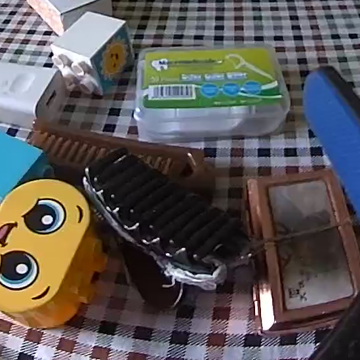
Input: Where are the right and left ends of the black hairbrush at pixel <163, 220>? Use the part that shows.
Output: <239, 271> and <90, 163>
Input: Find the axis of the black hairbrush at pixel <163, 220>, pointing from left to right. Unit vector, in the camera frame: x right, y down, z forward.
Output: [0.71, 0.49, -0.51]
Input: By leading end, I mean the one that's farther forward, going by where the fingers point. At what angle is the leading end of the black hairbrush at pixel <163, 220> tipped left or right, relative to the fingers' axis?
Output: 39 deg left
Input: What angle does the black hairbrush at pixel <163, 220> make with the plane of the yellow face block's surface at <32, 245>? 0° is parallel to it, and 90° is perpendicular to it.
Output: 9 deg
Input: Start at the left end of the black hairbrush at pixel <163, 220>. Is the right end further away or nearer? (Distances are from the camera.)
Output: Nearer
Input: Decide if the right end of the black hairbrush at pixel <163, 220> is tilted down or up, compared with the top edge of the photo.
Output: Down
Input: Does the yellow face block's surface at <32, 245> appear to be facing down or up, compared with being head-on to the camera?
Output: Up
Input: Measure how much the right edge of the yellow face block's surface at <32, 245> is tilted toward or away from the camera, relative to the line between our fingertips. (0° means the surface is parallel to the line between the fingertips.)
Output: 7 deg toward
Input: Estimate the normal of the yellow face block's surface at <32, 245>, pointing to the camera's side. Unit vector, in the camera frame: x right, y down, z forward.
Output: [-0.03, -0.52, -0.86]
